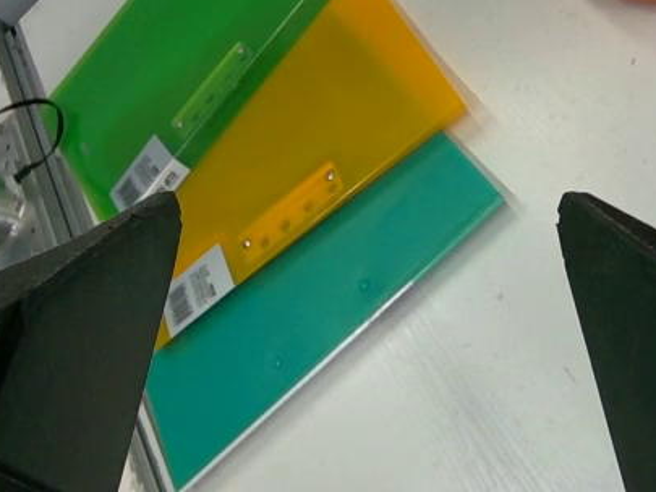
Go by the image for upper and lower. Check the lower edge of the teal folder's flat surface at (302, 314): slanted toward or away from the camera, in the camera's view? Toward.
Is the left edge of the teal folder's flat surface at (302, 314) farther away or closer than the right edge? Farther away.
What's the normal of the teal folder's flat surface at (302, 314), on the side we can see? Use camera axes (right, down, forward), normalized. [-0.50, -0.22, -0.84]
